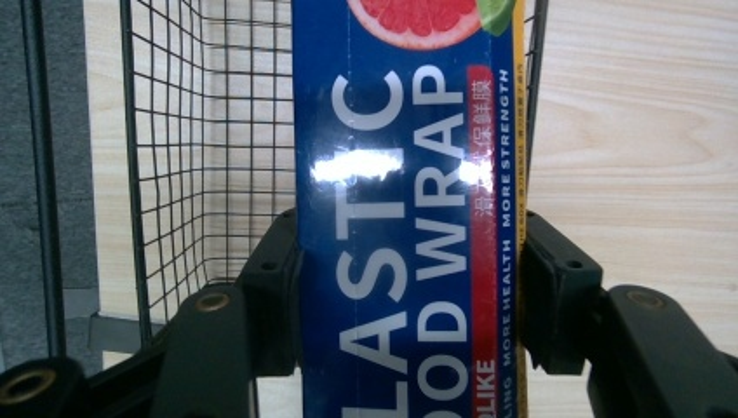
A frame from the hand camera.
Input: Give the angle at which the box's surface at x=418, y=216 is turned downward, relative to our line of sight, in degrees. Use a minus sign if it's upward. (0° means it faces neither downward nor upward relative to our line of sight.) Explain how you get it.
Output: Normal (right, down, forward): x=-0.04, y=0.05, z=-1.00
Result: 4
